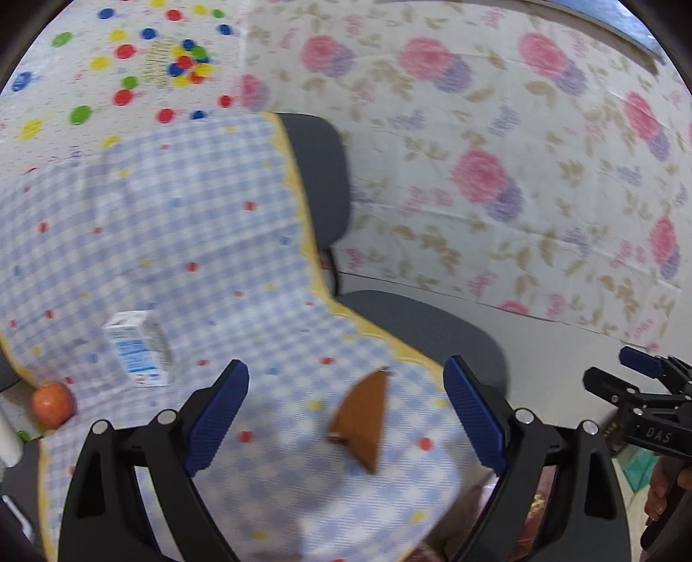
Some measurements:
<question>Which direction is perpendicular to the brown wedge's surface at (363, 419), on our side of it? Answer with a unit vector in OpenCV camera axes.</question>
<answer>[-0.04, -0.93, -0.37]</answer>
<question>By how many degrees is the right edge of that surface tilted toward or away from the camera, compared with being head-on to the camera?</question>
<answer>0 degrees</answer>
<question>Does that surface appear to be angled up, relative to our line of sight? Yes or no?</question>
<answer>Yes</answer>
